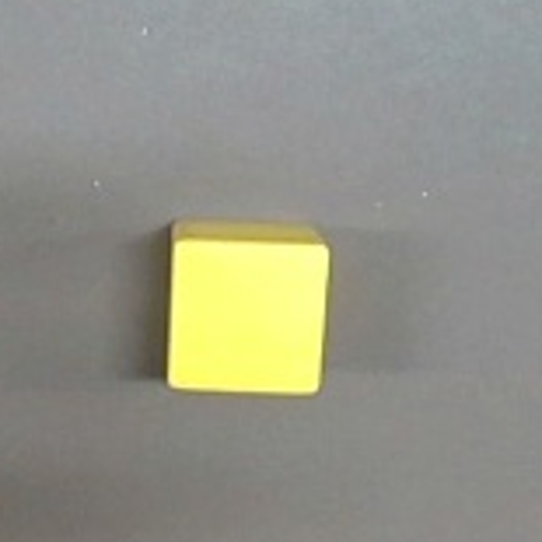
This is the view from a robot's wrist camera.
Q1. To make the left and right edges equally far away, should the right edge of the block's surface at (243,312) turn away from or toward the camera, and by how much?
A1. Turn it 2° toward the camera

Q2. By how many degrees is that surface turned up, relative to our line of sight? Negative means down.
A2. -11

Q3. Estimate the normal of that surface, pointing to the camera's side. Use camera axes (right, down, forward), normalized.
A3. (0.06, 0.17, -0.98)

